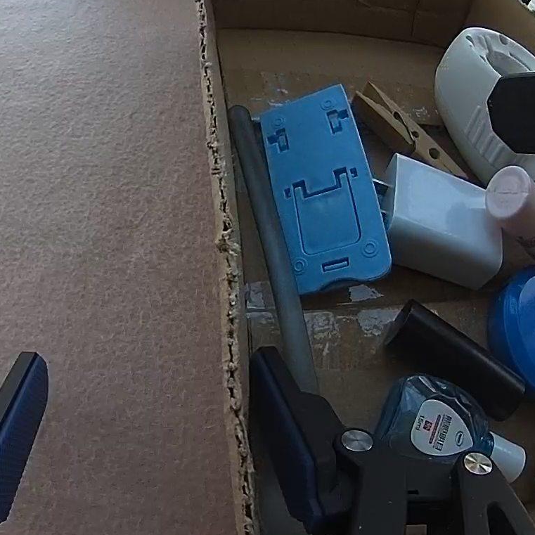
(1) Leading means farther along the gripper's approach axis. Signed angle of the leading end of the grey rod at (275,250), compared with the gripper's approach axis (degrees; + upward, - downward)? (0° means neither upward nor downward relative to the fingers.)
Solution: 43
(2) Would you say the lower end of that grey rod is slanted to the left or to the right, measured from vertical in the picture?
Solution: To the right.
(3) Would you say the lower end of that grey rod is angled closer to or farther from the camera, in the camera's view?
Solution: Closer to the camera.
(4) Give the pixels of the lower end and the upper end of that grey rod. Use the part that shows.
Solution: (306,396) and (234,106)
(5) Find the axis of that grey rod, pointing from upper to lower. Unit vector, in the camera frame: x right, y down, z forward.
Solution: (0.20, 0.87, -0.44)
